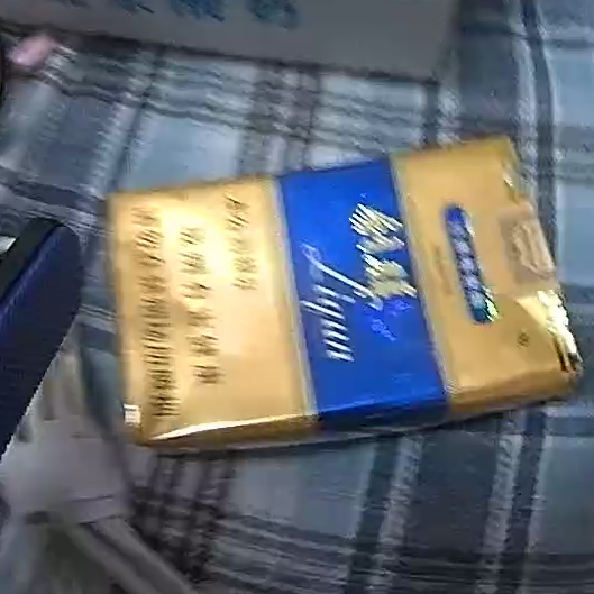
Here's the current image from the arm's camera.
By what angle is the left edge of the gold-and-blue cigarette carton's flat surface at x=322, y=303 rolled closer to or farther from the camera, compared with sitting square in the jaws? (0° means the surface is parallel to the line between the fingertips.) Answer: 3° closer
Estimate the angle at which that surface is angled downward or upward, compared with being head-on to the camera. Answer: 17° up
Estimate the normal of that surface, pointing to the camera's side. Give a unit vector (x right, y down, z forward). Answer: [-0.01, -0.31, -0.95]
